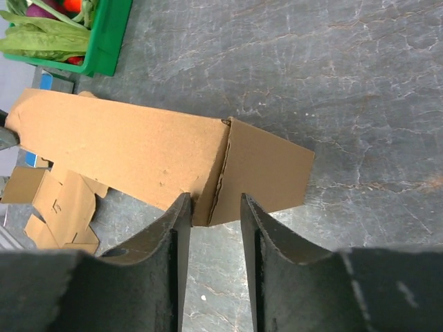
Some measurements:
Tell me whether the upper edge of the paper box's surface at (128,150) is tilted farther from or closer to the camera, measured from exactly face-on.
Farther
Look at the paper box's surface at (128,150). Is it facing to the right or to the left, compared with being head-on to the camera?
Left
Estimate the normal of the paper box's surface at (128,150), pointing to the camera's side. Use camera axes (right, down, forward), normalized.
x=-0.49, y=-0.19, z=-0.85
